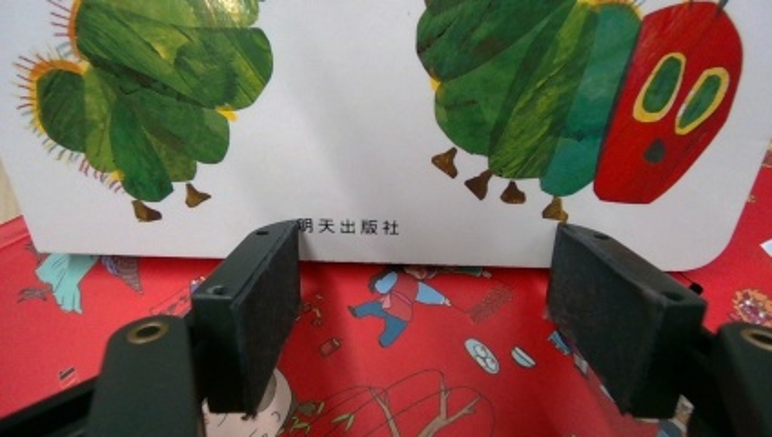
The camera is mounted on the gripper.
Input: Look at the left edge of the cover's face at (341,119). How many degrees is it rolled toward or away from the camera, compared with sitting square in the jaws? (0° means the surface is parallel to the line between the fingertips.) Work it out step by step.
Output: Normal (right, down, forward): (-0.01, 0.27, -0.96)
Line between the fingertips: (1.00, 0.01, 0.01)
Result: 1 deg away.
